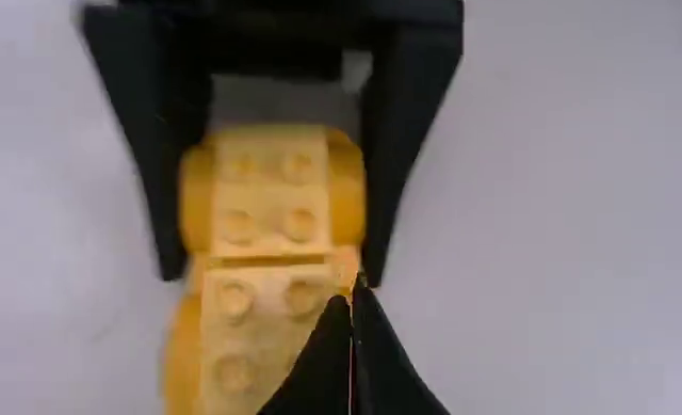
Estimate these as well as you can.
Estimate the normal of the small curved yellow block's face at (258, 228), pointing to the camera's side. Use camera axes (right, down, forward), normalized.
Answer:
x=0.05, y=-0.24, z=-0.97
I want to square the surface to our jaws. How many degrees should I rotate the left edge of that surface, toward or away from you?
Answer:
turn it 5° away from me
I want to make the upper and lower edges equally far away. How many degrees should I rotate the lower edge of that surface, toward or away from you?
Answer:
turn it 11° away from me
